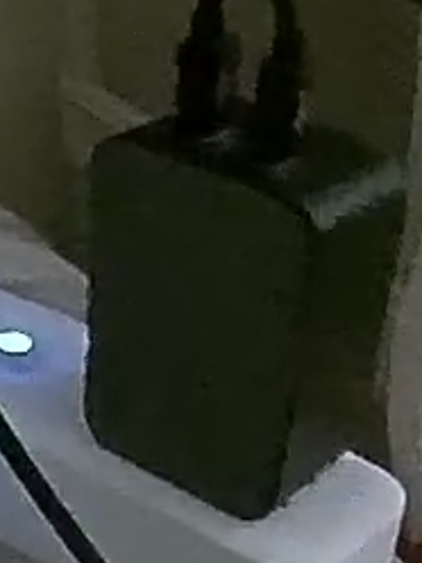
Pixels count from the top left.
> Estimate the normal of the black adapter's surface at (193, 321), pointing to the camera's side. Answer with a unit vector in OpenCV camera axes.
[-0.48, 0.34, -0.81]
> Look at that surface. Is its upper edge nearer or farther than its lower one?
nearer
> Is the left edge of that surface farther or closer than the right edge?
farther
